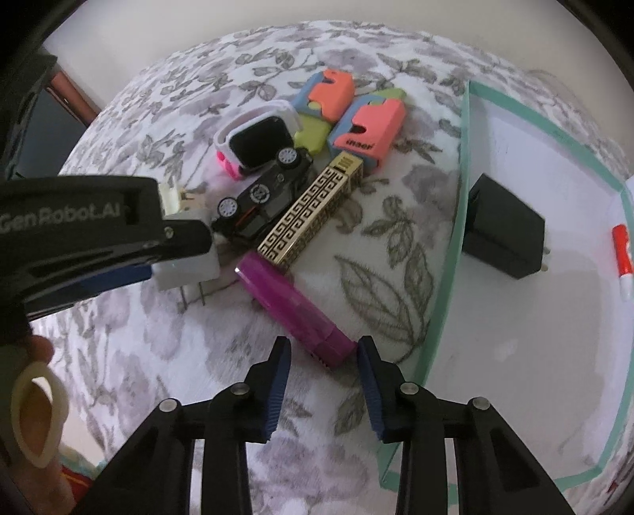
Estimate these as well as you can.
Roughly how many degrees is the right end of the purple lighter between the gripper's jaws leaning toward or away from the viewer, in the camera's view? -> toward the viewer by 10 degrees
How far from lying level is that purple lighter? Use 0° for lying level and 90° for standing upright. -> 6 degrees
